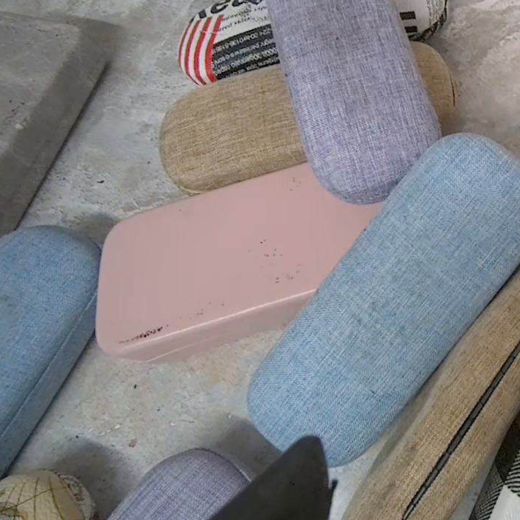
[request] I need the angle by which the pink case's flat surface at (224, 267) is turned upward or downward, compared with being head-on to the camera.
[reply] 18 deg up
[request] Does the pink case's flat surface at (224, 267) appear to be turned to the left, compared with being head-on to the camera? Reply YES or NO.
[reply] YES
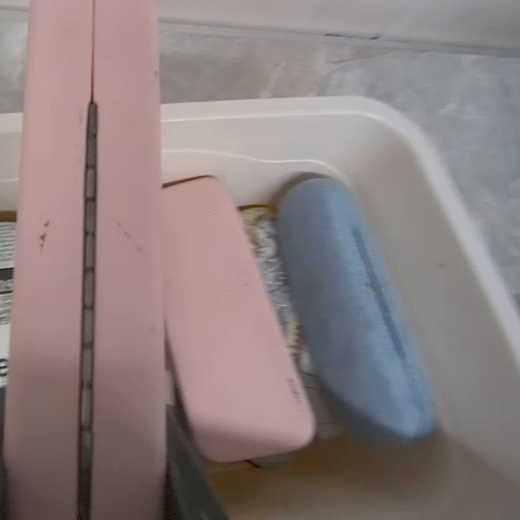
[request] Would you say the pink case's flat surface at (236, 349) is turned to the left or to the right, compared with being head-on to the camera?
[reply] right
